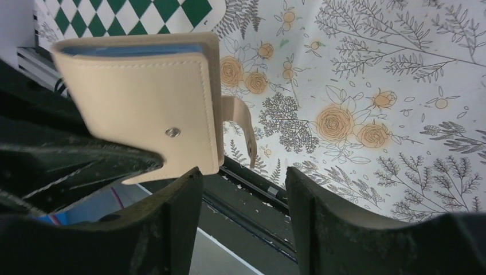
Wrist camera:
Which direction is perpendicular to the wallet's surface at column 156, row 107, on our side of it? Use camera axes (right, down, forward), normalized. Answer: [0.06, 0.73, -0.68]
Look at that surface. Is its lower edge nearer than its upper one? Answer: No
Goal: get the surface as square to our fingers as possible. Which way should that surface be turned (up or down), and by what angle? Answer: Turn it down by 3°
